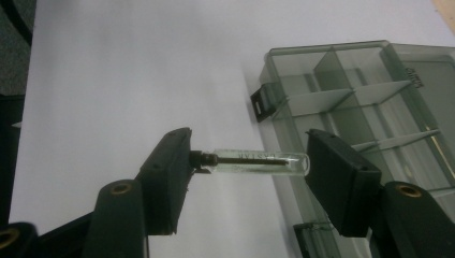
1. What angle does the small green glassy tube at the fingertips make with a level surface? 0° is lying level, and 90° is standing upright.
12°
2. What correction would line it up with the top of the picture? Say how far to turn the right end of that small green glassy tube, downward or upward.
turn it 2° upward
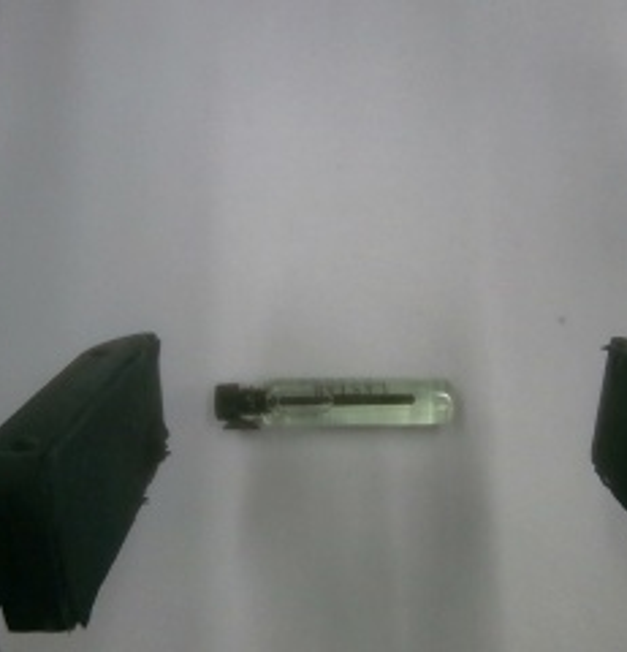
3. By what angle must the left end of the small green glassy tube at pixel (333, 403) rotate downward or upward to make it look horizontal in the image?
turn it 1° upward
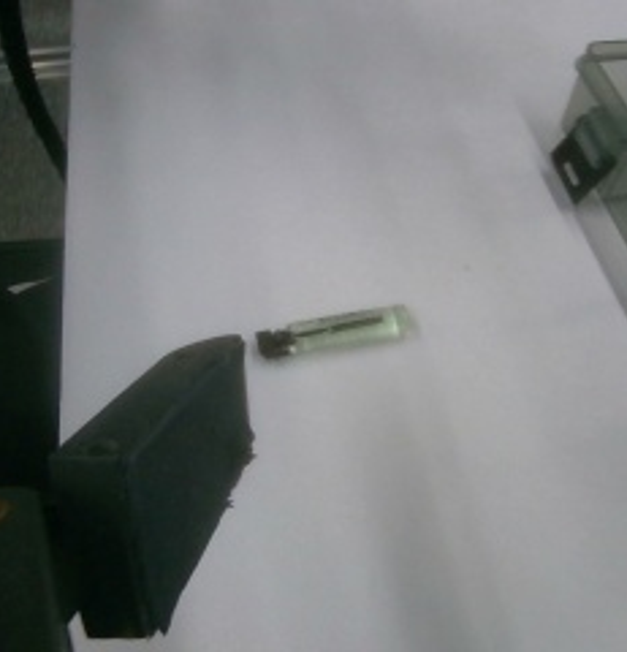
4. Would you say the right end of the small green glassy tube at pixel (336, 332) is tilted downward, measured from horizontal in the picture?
no
